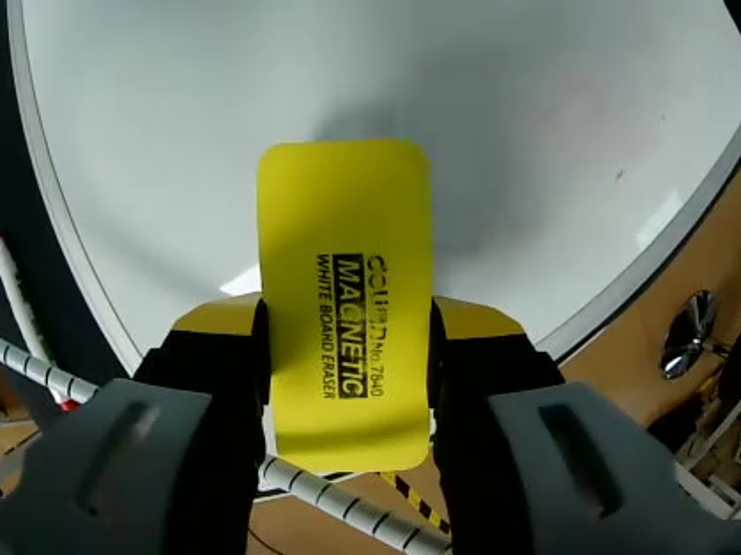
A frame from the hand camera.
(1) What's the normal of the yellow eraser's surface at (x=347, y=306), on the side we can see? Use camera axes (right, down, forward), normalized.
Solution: x=0.07, y=0.17, z=-0.98
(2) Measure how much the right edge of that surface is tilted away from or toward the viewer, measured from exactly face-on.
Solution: 0°
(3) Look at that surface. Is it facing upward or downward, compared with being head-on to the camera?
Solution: Down
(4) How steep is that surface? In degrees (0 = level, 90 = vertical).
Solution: 6°
